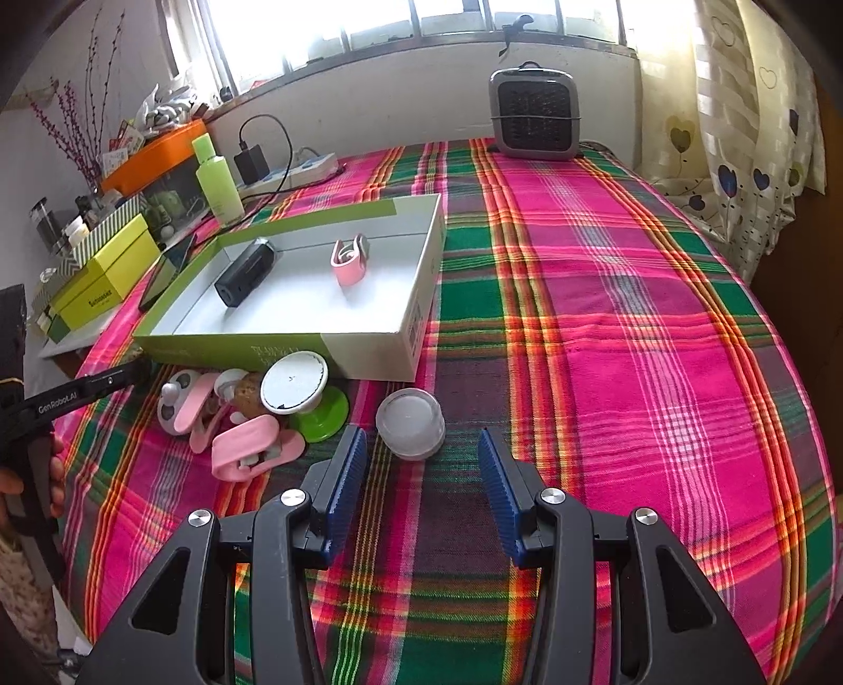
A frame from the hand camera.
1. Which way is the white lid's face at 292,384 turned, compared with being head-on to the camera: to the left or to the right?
left
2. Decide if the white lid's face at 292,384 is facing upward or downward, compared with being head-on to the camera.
up
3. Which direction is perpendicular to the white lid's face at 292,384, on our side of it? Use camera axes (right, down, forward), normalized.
[-0.17, -0.66, -0.73]
